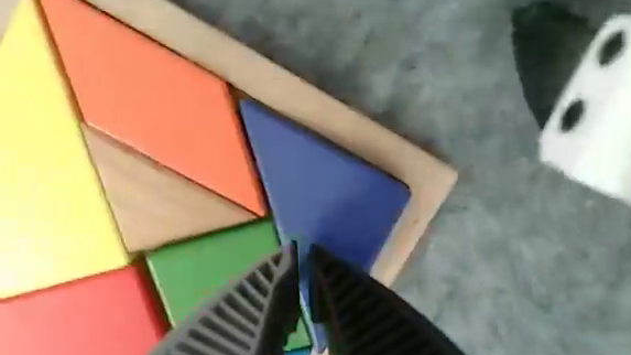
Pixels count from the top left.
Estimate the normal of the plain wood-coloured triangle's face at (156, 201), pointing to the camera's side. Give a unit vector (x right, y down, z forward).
(-0.03, 0.17, -0.98)
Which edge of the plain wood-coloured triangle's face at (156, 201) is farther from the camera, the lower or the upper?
Lower.
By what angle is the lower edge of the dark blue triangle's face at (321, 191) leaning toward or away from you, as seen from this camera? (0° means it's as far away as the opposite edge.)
Away by 11°.
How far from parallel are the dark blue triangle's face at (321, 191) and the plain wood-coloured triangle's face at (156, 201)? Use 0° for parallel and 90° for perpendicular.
2°.
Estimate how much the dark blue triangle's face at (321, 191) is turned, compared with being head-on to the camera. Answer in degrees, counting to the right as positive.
-3
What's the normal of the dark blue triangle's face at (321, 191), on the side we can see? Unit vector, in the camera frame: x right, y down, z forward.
(-0.07, 0.16, -0.98)
